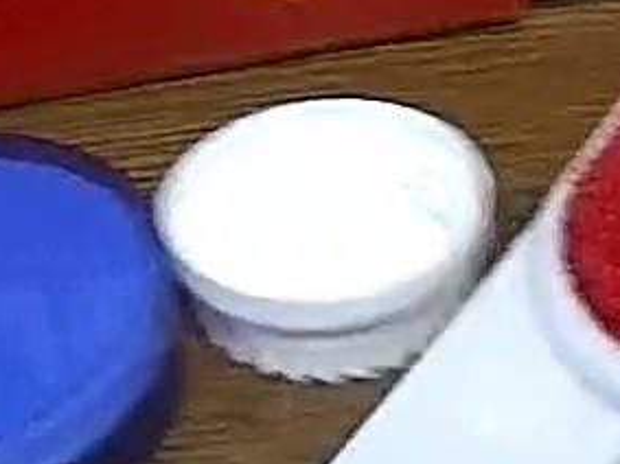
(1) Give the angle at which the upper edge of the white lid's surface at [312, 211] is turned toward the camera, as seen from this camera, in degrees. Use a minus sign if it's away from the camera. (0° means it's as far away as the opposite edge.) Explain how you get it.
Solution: Normal (right, down, forward): (-0.12, -0.76, -0.63)
Result: -51
